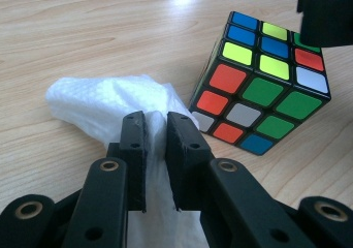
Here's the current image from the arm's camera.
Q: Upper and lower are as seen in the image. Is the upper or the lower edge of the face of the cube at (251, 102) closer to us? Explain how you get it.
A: Normal (right, down, forward): x=-0.27, y=0.71, z=-0.65
Result: the upper edge
